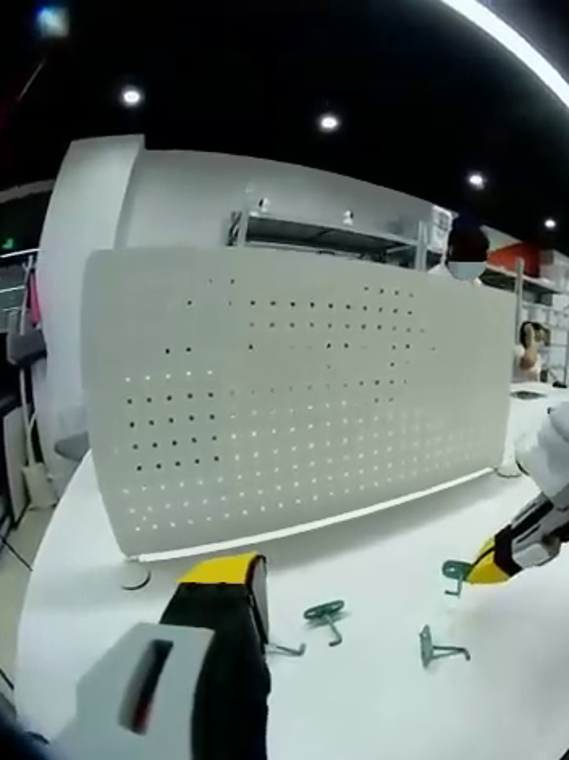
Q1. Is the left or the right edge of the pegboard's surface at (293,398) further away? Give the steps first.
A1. Normal (right, down, forward): (0.29, 0.13, -0.95)
Result: Right.

